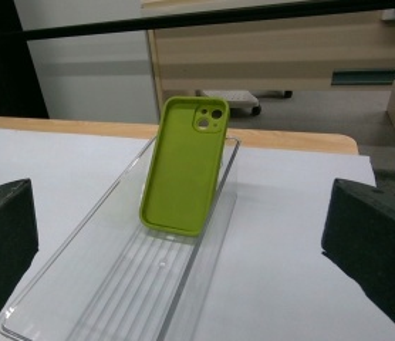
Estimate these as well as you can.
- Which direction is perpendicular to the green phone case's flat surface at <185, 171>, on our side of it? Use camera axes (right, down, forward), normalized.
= x=-0.19, y=-0.29, z=-0.94
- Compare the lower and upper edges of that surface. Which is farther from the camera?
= upper
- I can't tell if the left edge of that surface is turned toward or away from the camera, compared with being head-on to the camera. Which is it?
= away
